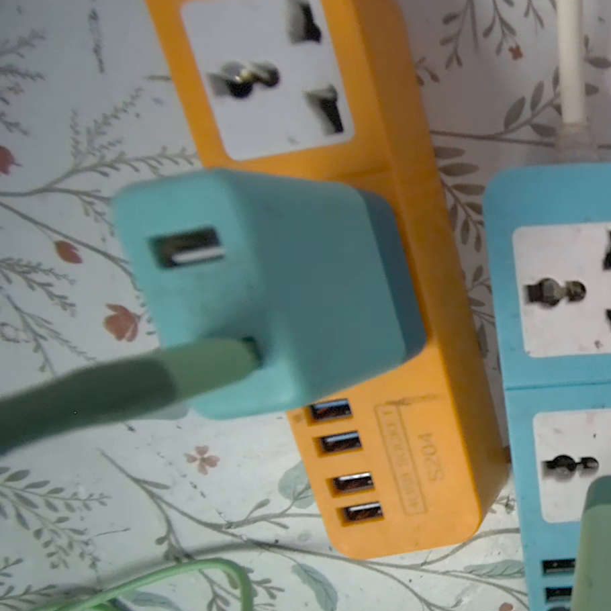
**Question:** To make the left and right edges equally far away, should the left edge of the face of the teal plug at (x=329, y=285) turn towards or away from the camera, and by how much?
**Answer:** Turn it 50 degrees away from the camera.

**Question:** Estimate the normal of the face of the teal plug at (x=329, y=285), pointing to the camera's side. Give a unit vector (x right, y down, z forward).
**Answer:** x=0.73, y=-0.16, z=-0.66

